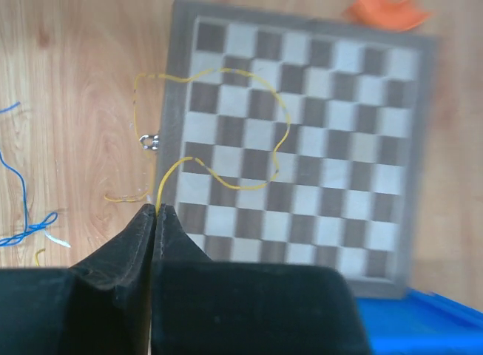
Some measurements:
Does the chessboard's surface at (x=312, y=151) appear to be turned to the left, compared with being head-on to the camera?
Nope.
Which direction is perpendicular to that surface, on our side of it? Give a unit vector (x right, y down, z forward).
(0.31, 0.03, -0.95)
